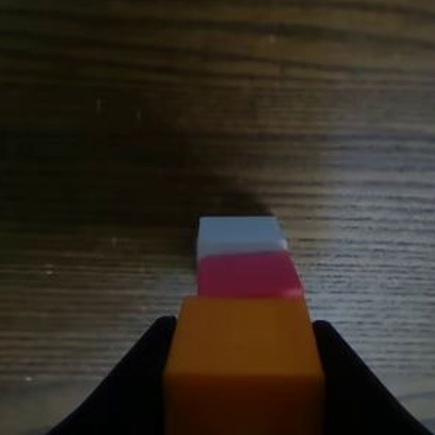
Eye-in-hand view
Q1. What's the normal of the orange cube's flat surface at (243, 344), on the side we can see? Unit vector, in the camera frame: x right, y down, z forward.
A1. x=0.01, y=-0.92, z=-0.38

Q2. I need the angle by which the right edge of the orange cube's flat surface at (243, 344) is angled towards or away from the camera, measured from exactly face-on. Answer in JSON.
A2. {"direction": "away", "degrees": 3}

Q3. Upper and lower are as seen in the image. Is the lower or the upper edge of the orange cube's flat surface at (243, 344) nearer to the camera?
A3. the lower edge

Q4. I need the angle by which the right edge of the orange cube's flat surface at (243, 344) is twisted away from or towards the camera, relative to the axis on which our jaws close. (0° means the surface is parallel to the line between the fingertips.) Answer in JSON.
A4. {"direction": "away", "degrees": 2}

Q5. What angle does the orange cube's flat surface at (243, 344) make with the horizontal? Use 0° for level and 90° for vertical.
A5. 82°

